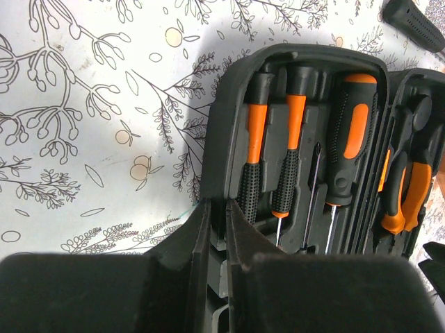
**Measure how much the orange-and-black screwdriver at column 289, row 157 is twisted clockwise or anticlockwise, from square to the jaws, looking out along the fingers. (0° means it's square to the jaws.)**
5° clockwise.

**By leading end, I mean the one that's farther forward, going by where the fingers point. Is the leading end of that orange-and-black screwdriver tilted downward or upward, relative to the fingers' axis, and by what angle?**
56° up.

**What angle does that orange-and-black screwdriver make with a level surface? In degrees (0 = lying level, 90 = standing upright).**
1°.

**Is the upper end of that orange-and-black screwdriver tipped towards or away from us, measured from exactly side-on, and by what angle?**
13° towards.

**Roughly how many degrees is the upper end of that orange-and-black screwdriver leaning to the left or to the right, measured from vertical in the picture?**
8° right.

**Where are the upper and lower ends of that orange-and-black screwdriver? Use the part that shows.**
column 302, row 65 and column 276, row 245

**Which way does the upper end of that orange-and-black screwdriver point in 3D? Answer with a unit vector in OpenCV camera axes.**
(0.08, -0.96, -0.26)

